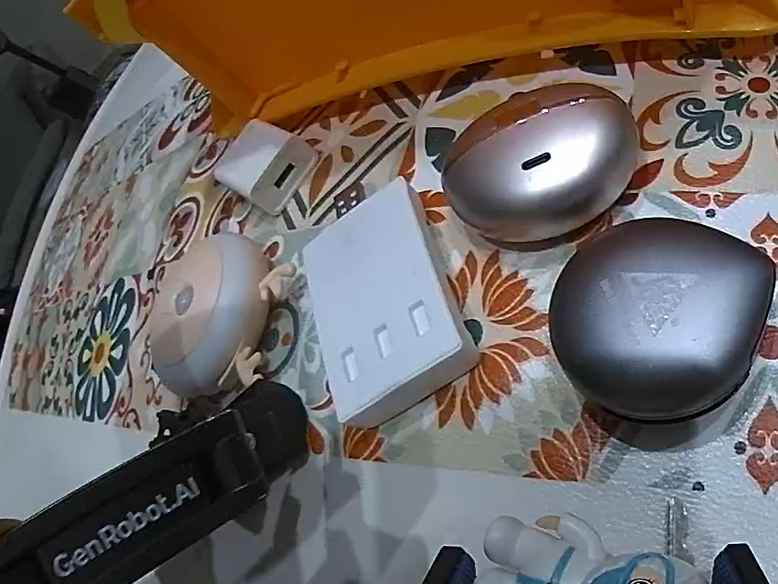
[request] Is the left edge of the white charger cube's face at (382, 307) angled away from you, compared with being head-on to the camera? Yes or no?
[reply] Yes.
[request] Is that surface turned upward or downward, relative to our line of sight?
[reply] Up.
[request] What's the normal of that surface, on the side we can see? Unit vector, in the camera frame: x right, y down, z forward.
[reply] x=-0.57, y=-0.37, z=-0.73
